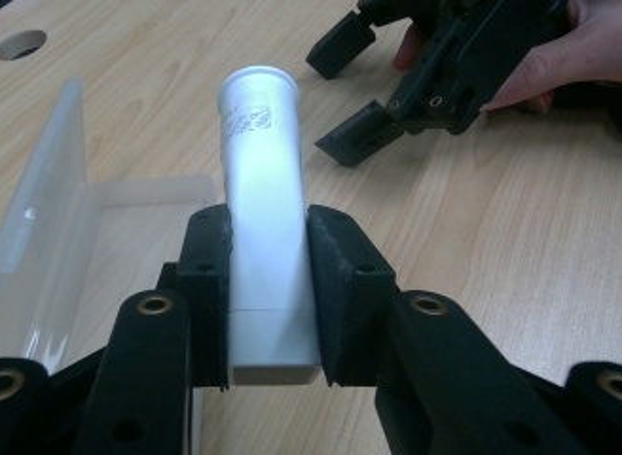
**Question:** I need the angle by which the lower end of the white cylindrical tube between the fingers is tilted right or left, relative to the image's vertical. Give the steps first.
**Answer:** Ends: lower (274, 384); upper (255, 66)
Result: 3 deg right

